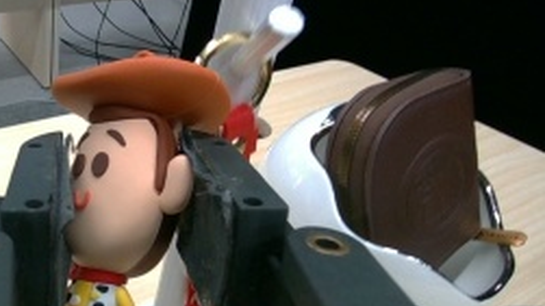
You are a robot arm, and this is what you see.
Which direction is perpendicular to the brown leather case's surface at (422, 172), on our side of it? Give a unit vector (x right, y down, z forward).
[0.65, 0.21, -0.73]
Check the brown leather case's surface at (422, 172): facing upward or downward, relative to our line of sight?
downward
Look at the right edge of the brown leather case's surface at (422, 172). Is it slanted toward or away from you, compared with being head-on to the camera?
away from me
